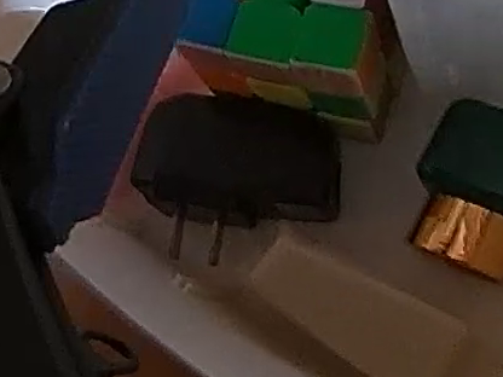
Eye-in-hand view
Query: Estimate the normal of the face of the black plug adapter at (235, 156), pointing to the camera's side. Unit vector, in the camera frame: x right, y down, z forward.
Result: x=-0.25, y=-0.28, z=-0.93
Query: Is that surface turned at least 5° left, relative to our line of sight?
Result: Yes
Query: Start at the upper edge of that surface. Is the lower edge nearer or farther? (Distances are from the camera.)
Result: Nearer
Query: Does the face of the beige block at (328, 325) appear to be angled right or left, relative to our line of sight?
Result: Left
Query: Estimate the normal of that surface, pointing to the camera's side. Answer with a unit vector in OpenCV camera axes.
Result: x=-0.30, y=-0.13, z=-0.94
